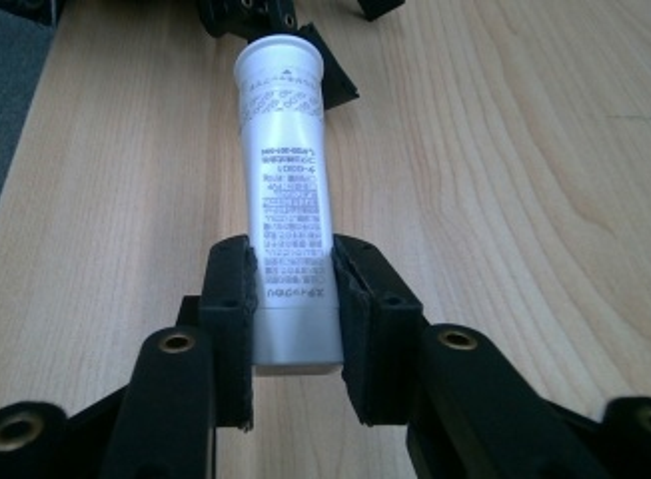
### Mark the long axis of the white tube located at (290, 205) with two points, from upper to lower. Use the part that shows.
(280, 35) and (300, 367)

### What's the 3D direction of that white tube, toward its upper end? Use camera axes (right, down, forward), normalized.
[-0.07, -0.99, 0.16]

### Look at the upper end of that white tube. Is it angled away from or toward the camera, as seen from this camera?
Away

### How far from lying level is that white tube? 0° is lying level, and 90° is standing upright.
20°

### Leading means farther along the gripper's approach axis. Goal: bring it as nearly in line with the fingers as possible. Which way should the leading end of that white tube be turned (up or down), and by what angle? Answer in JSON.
{"turn": "down", "degrees": 63}

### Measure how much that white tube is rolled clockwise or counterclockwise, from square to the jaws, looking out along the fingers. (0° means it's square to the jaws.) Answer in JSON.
{"direction": "counterclockwise", "degrees": 3}

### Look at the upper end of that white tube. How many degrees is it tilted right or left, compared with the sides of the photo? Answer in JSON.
{"direction": "left", "degrees": 3}

